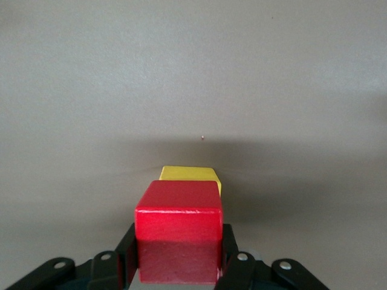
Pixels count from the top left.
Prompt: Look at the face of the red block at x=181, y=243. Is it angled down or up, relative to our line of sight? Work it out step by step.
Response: Normal (right, down, forward): [-0.01, 0.16, -0.99]
Result: Down

